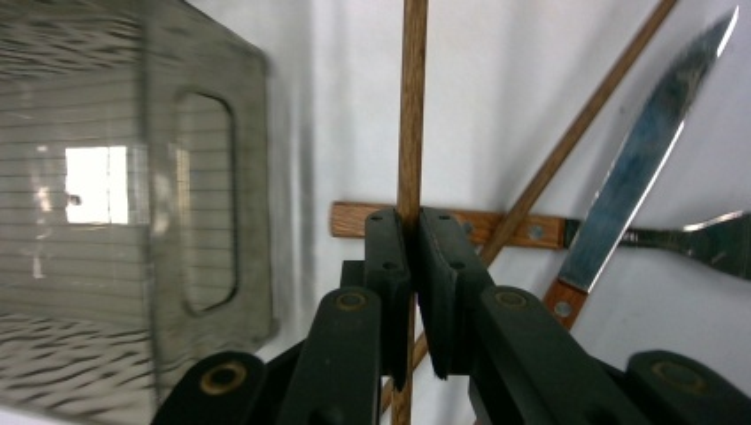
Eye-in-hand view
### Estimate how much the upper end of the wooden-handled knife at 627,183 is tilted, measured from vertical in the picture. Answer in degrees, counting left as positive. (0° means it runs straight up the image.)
-28

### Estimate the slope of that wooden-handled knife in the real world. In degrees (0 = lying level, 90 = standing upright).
2 degrees.

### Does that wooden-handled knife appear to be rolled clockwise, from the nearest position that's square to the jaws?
Yes.

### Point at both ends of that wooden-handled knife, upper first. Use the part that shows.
723,8 and 554,319

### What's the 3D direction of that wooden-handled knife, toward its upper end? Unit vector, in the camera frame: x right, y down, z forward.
[0.40, -0.91, -0.14]

